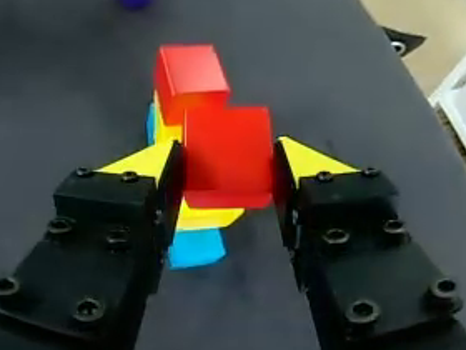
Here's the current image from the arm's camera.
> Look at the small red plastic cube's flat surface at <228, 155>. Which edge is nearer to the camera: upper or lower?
lower
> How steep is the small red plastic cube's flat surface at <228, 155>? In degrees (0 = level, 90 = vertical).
22 deg
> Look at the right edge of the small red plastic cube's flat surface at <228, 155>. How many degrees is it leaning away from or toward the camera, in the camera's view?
toward by 1 deg
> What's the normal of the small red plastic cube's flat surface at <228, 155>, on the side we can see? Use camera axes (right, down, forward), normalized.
x=0.00, y=-0.19, z=-0.98
